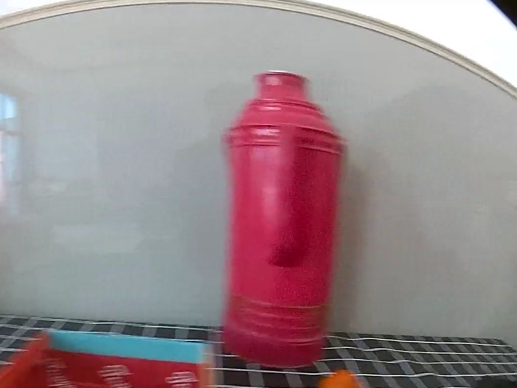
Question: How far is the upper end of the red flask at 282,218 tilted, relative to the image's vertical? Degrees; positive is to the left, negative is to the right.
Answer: -3

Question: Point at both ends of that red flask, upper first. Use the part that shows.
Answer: 280,71 and 266,366

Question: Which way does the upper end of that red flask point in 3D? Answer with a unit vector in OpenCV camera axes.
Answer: [0.05, -1.00, -0.01]

